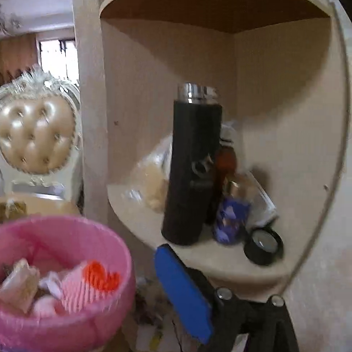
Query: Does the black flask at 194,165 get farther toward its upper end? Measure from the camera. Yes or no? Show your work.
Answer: Ends: upper 198,83; lower 179,245
Axis, lower to upper (right, down, forward): x=0.11, y=-0.93, z=-0.36
Result: no
